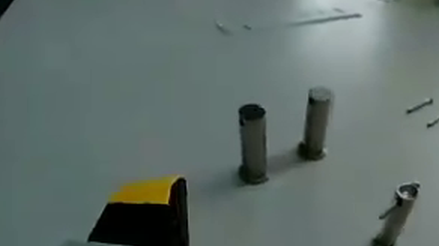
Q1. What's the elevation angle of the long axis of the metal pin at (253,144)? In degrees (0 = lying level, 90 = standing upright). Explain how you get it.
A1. Ends: upper (253,104); lower (254,183)
Axis, lower to upper (right, down, forward): x=-0.04, y=-0.80, z=-0.60
Up: x=-0.05, y=-0.77, z=-0.63
Result: 87 deg

